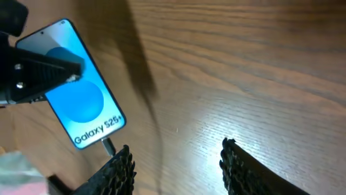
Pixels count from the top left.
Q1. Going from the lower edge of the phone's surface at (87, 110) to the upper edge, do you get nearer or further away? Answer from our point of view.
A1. Nearer.

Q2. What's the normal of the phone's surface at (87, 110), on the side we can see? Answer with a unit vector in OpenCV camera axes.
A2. [0.06, 0.12, -0.99]

